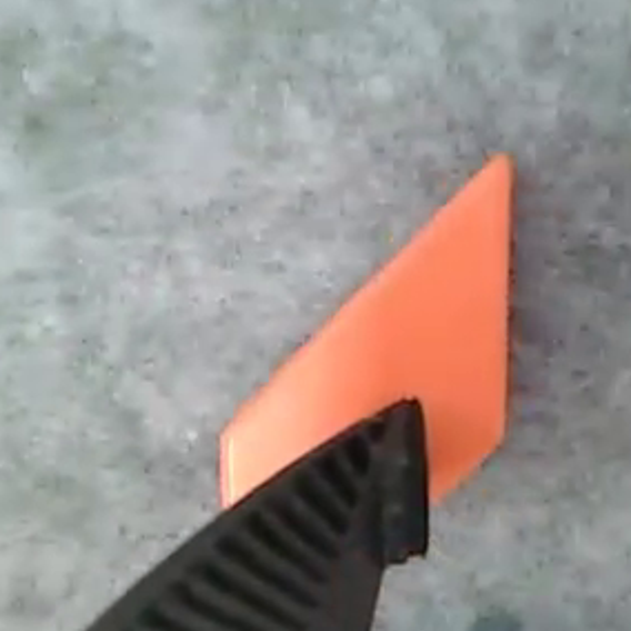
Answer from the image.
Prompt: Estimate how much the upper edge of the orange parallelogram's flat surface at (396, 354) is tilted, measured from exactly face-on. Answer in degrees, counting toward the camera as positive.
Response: 13

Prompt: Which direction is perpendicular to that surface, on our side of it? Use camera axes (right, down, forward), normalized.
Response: [-0.18, 0.19, -0.97]

